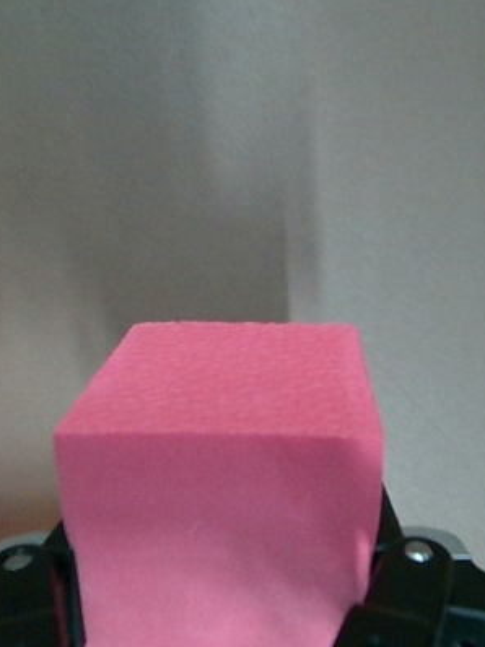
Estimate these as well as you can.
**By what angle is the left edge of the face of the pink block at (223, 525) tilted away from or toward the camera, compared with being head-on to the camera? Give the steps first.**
Normal (right, down, forward): x=-0.06, y=0.34, z=-0.94
Result: 6 deg away

